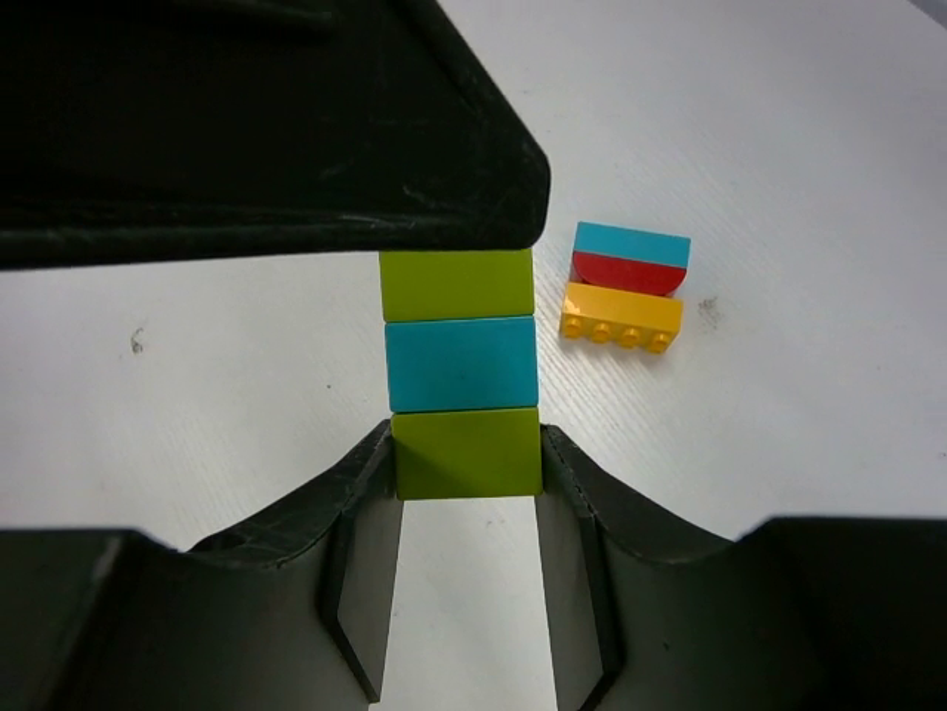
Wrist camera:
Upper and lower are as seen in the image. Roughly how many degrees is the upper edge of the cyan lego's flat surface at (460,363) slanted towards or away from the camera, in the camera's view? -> towards by 10 degrees
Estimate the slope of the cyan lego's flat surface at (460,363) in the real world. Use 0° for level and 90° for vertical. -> 26 degrees
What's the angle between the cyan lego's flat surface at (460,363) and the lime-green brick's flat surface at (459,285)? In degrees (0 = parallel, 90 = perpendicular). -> 1 degree
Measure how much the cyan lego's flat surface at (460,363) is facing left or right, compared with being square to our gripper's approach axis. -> left by 4 degrees
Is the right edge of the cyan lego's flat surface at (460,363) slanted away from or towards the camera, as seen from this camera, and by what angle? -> towards by 5 degrees
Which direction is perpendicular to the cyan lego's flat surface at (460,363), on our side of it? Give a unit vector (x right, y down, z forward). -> [-0.06, 0.15, -0.99]
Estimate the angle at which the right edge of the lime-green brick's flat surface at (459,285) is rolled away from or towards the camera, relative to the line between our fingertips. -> towards by 2 degrees
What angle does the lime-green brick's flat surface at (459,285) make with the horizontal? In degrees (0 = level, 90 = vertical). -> 25 degrees
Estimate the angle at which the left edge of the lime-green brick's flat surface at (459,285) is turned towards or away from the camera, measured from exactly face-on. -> away by 4 degrees
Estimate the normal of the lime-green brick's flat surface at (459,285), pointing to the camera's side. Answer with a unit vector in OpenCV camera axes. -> [-0.05, 0.14, -0.99]
